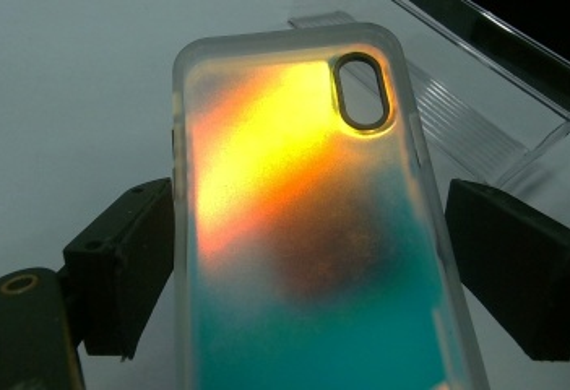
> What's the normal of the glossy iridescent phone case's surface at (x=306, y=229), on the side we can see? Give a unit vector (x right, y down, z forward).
x=-0.03, y=-0.28, z=-0.96
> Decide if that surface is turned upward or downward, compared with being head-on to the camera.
up
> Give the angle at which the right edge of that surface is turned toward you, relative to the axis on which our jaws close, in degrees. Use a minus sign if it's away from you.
4
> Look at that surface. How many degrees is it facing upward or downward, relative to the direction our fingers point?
34° up
